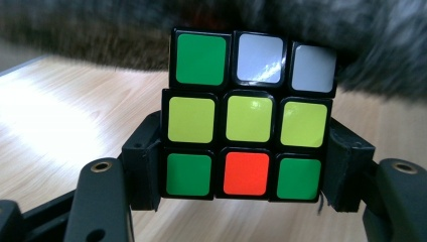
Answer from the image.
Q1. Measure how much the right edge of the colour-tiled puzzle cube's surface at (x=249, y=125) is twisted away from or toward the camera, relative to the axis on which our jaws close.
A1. 0 degrees

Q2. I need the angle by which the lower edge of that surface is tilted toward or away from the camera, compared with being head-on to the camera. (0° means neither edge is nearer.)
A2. away by 9 degrees

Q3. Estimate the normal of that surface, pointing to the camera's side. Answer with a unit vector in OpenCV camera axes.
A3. [-0.01, 0.13, -0.99]

